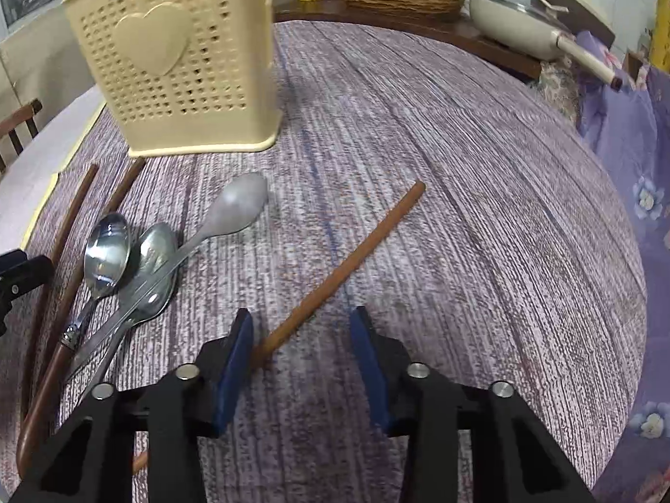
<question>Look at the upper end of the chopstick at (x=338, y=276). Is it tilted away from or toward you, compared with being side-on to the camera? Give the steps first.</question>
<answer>Ends: upper (x=423, y=183); lower (x=248, y=365)
Axis, lower to upper (right, down, forward): x=0.64, y=-0.62, z=0.46
Result: Away from me.</answer>
